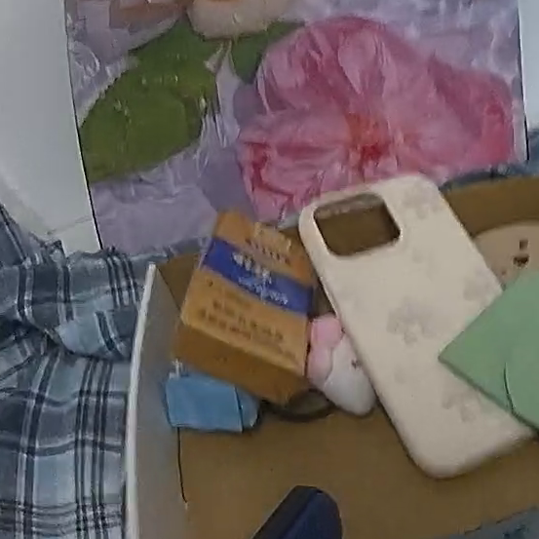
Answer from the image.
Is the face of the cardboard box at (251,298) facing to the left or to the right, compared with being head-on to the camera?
to the right

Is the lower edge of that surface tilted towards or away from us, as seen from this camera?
towards us

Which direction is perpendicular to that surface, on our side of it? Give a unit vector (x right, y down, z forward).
(0.43, -0.72, -0.55)

